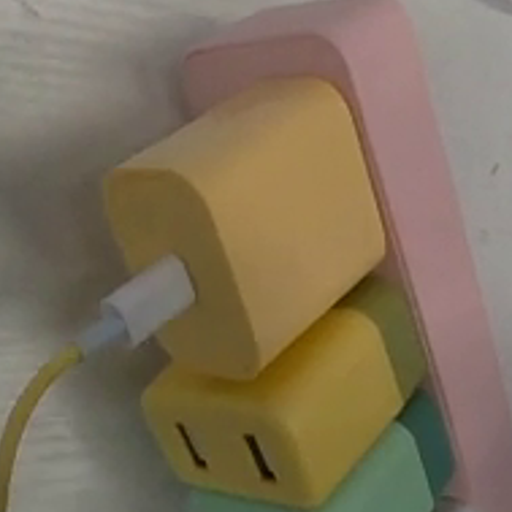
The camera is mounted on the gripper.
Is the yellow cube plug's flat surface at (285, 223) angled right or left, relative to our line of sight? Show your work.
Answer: Normal (right, down, forward): [0.71, 0.07, -0.70]
Result: Right.
